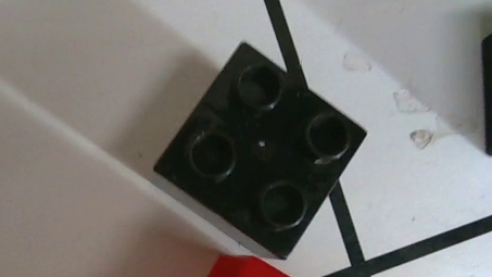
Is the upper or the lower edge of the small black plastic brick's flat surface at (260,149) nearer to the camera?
lower
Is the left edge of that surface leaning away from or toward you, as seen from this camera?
toward
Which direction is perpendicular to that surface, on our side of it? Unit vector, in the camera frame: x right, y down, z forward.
(0.19, -0.19, -0.96)
